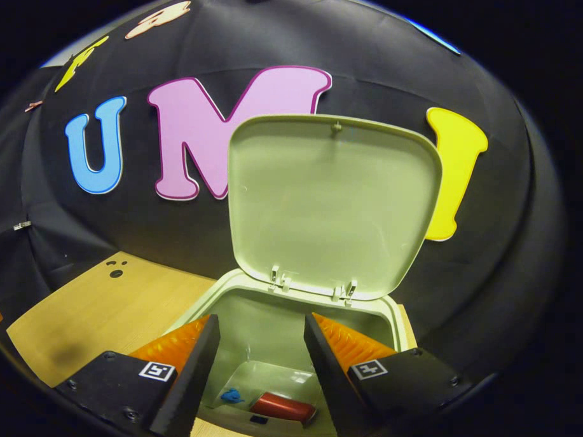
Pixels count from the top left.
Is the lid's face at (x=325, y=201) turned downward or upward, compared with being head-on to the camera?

down

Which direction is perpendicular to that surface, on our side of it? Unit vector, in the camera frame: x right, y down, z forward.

(-0.26, 0.37, -0.89)

